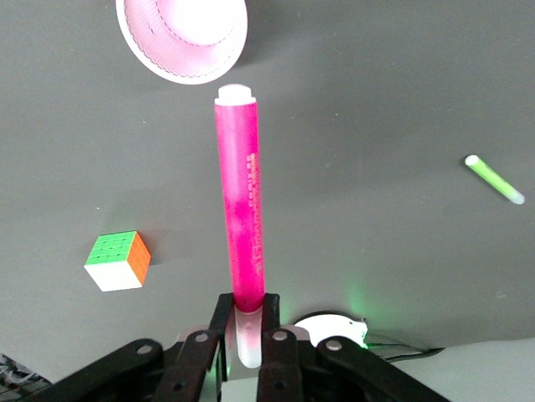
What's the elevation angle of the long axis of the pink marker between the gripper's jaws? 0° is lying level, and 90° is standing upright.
15°.

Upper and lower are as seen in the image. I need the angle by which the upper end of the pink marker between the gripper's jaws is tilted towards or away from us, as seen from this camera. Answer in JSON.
{"direction": "towards", "degrees": 26}

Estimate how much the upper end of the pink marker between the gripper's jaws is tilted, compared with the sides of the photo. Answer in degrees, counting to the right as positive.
-4

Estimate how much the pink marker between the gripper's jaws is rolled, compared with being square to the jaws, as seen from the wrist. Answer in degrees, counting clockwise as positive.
-1

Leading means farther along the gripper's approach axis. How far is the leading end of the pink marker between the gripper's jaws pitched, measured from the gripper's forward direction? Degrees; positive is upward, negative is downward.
-71

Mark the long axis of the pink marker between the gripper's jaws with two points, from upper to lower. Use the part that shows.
(234, 84) and (251, 312)

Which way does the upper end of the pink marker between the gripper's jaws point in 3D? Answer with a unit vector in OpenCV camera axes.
(-0.04, -0.92, -0.40)

